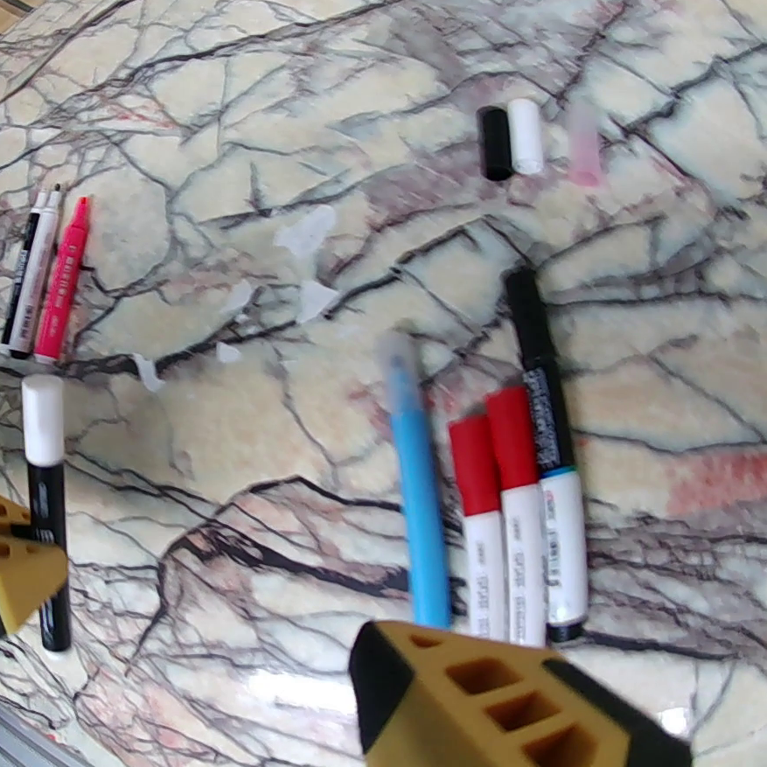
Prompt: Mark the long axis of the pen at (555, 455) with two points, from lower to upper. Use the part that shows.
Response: (566, 640) and (515, 269)

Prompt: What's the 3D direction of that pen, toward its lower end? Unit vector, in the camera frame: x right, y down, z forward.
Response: [0.16, 0.96, -0.24]

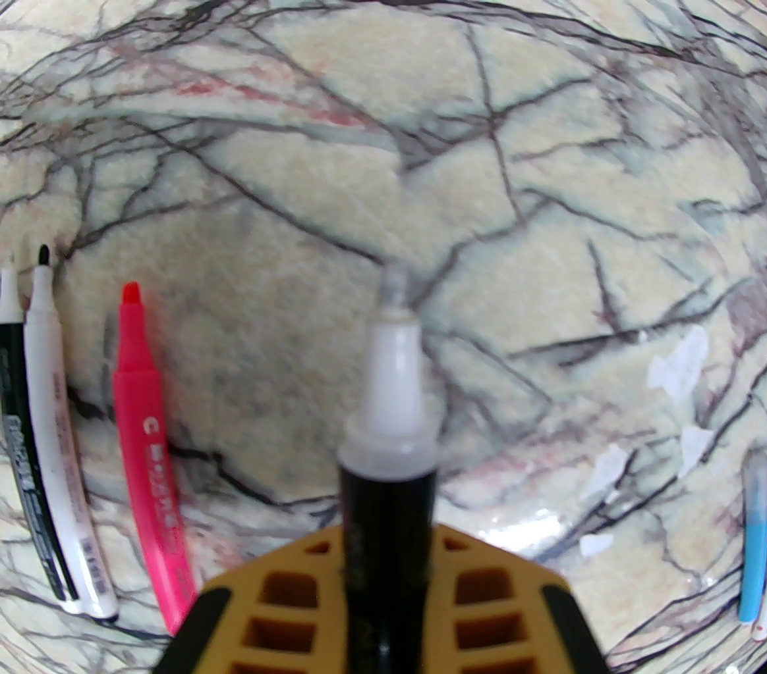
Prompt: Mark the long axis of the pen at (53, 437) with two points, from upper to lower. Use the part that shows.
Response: (45, 245) and (107, 620)

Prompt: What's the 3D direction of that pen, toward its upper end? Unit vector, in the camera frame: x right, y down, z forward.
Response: [-0.07, -1.00, 0.00]

